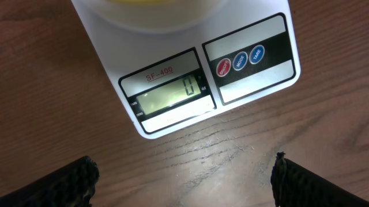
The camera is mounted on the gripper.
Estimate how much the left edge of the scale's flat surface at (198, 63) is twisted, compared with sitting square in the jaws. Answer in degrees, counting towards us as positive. 4
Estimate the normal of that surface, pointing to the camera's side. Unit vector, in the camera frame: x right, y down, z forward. x=0.05, y=0.31, z=-0.95
